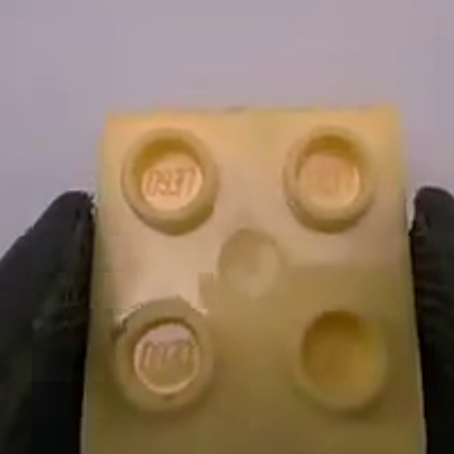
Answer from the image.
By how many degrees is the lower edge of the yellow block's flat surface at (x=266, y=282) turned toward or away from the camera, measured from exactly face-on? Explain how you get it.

Normal (right, down, forward): (-0.03, -0.11, -0.99)
Result: 3 deg toward.

